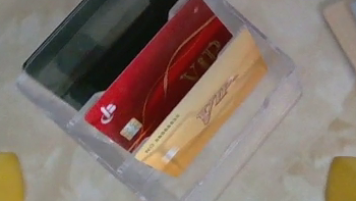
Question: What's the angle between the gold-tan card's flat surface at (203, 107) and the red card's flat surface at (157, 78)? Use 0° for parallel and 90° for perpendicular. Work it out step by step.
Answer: Normal (right, down, forward): x=0.64, y=0.57, z=-0.52
Other normal: x=0.48, y=0.43, z=-0.77
Result: 19 degrees

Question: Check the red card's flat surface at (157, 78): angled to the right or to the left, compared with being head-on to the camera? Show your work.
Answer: Normal (right, down, forward): x=0.48, y=0.43, z=-0.77
Result: right

